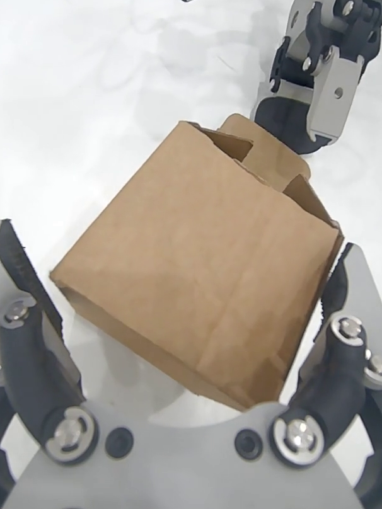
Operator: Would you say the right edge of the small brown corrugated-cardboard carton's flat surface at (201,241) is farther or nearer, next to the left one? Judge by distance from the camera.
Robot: Farther.
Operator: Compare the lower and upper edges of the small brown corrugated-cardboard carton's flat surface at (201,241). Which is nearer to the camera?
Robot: Lower.
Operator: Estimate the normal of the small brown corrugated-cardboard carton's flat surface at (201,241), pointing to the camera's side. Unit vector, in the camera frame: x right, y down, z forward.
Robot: [0.23, -0.26, -0.94]
